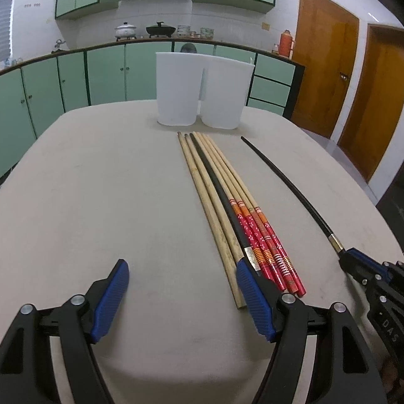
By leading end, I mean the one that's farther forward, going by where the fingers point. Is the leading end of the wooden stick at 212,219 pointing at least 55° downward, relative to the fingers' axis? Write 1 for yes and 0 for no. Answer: 0
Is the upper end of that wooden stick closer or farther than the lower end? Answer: Farther.
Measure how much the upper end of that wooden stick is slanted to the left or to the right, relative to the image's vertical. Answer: 20° left.
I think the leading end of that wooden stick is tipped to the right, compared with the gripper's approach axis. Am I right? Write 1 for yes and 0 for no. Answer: 0
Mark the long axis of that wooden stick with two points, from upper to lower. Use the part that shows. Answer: 179,132 and 242,307
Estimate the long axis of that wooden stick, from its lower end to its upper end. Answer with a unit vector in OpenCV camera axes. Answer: x=-0.25, y=-0.70, z=0.67
